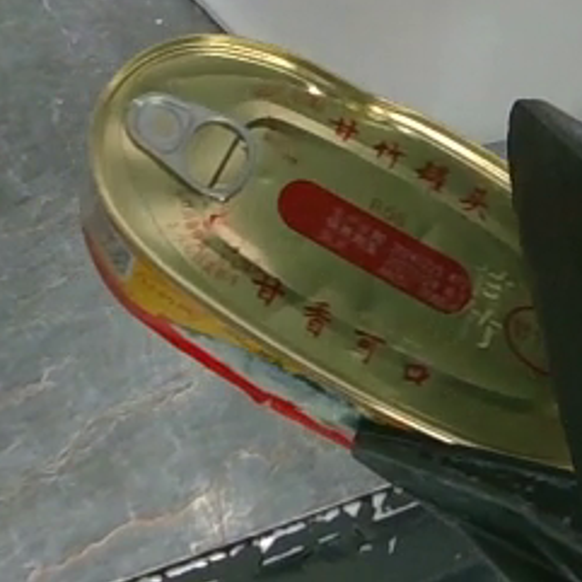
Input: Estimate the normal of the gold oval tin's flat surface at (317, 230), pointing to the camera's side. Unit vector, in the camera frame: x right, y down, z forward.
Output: [0.25, -0.21, -0.95]
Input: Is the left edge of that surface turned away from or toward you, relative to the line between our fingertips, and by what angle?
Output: toward me by 12°
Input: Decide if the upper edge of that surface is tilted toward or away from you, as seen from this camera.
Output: away from me
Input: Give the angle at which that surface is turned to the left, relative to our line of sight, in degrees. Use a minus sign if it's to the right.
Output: -16
